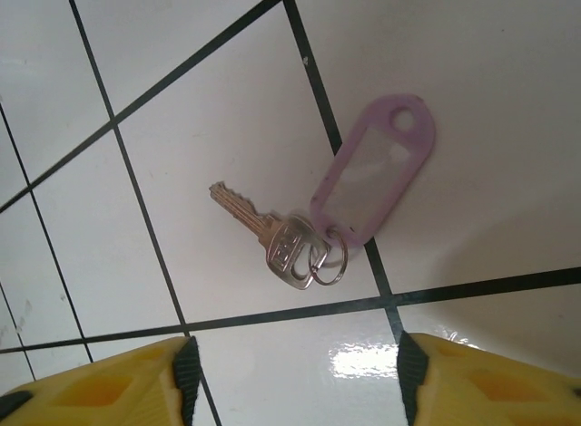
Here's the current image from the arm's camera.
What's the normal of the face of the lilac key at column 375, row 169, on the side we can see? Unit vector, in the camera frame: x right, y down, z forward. x=-0.51, y=0.16, z=-0.85
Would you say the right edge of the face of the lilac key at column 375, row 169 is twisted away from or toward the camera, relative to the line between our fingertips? toward the camera
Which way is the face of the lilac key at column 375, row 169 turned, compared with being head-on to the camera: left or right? left
